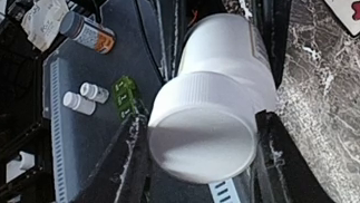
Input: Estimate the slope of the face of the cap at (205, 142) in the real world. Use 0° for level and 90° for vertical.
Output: 61°
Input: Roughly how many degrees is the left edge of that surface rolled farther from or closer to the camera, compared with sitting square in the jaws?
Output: farther by 1°
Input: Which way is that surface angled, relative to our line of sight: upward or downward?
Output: down
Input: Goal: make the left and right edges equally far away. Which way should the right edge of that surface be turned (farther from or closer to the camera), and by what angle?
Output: turn it farther from the camera by 1°
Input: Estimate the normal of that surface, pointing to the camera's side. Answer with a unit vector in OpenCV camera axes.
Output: [-0.08, 0.57, -0.81]
